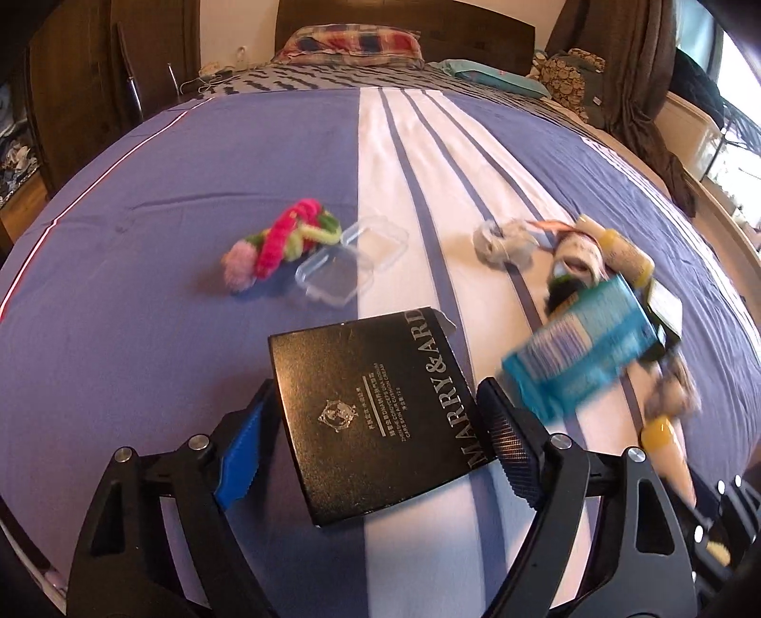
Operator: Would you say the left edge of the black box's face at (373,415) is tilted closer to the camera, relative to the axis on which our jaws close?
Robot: yes
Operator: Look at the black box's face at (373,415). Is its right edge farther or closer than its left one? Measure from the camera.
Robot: farther
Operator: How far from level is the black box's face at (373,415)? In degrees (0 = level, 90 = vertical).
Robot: 7°
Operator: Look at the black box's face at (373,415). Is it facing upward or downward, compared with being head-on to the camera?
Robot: upward
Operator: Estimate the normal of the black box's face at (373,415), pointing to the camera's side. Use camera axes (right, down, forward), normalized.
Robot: [0.16, -0.53, -0.83]
